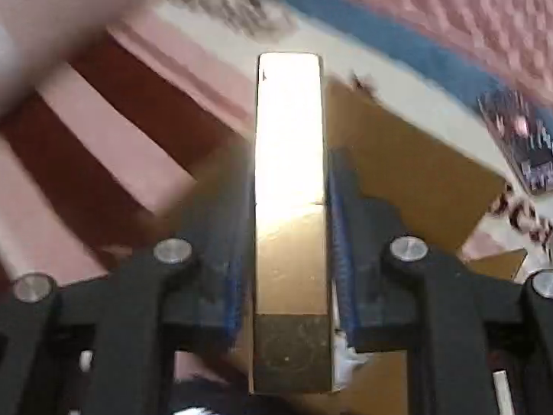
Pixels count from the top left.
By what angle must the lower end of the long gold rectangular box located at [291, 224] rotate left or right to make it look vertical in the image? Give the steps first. Ends: lower [292, 393]; upper [291, 52]
Result: 0 deg
